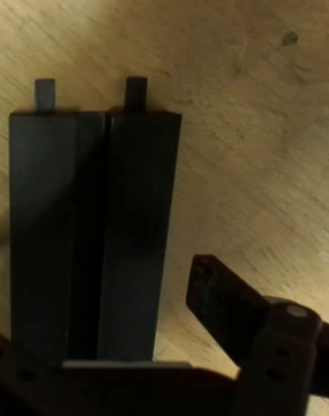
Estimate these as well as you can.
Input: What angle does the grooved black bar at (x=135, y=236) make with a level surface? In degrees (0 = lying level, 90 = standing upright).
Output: 1°.
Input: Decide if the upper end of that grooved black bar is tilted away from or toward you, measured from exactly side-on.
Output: Toward.
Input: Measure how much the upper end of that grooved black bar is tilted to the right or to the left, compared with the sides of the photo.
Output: Right by 5°.
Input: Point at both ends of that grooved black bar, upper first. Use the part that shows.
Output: (x=147, y=112) and (x=124, y=364)
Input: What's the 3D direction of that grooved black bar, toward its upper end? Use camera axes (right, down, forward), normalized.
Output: x=0.10, y=-0.95, z=-0.28
